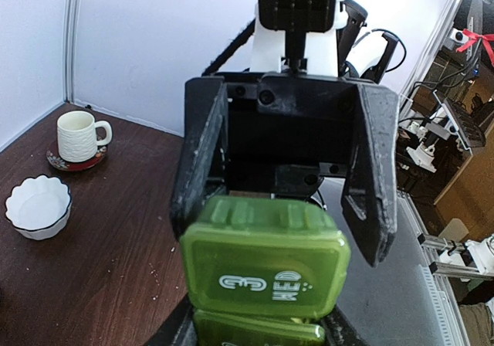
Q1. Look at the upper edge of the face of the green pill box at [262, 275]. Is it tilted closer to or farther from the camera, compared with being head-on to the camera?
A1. Closer to the camera.

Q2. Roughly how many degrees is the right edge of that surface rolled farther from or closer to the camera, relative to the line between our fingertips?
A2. 5 degrees closer to the camera.

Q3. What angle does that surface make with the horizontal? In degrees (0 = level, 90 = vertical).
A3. 76 degrees.

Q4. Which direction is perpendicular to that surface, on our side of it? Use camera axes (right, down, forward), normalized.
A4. (-0.12, 0.35, -0.93)

